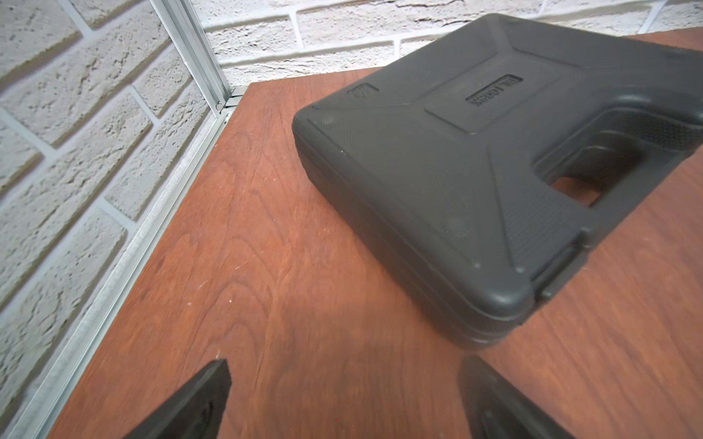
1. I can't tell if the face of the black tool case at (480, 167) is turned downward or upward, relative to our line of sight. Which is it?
upward
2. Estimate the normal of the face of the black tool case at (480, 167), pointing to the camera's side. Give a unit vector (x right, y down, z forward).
x=-0.15, y=-0.59, z=-0.79
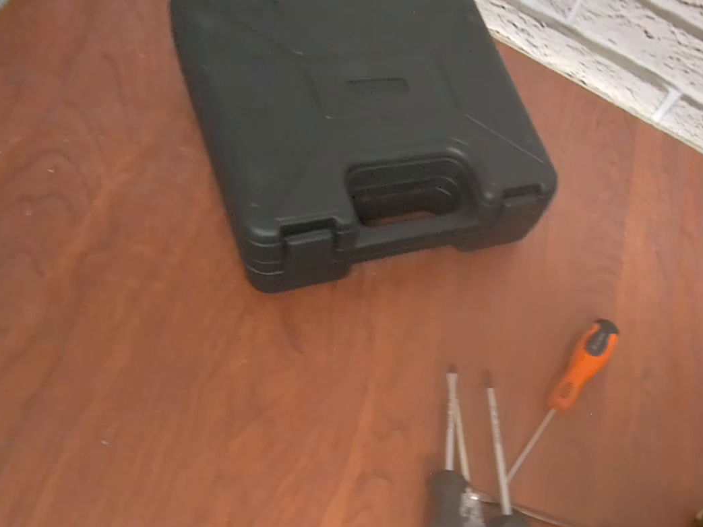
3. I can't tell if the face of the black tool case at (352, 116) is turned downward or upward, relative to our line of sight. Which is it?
upward
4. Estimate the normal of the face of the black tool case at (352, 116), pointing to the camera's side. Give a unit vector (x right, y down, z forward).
x=0.13, y=-0.53, z=-0.84
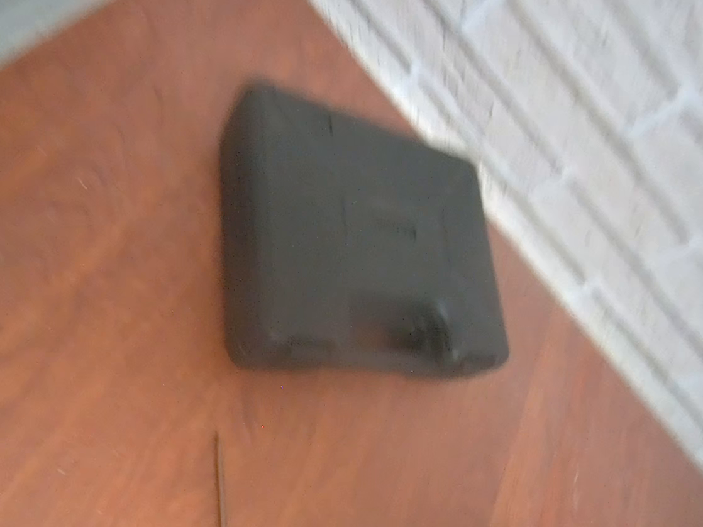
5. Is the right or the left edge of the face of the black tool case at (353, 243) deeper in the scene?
the right edge
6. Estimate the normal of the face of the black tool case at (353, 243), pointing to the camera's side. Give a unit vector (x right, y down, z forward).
x=0.59, y=-0.36, z=-0.73
